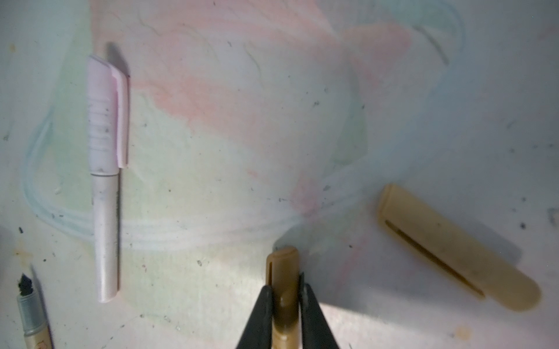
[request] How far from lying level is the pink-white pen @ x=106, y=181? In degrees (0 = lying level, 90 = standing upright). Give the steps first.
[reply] Ends: lower x=104, y=302; upper x=108, y=60
Axis, upper to lower (right, down, forward): [-0.19, 0.97, 0.16]
Up: [-0.28, 0.10, -0.96]
Result: 0°
